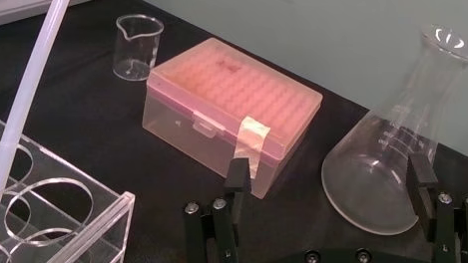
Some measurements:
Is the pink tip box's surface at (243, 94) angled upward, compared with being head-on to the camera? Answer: Yes
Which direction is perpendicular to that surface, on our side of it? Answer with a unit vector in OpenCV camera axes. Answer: x=0.23, y=-0.69, z=-0.69
